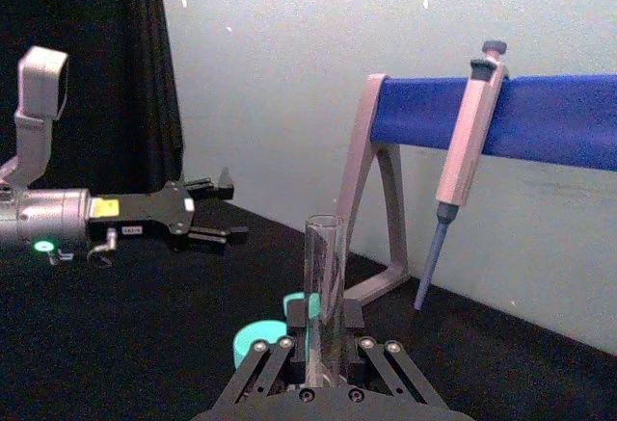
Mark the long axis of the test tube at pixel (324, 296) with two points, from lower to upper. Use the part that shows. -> (322, 387) and (327, 215)
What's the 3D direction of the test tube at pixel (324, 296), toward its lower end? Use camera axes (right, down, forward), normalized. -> (-0.02, 0.98, 0.21)
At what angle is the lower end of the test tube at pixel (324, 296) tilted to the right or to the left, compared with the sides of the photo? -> 2° to the left
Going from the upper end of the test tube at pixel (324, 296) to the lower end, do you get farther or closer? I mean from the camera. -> Farther
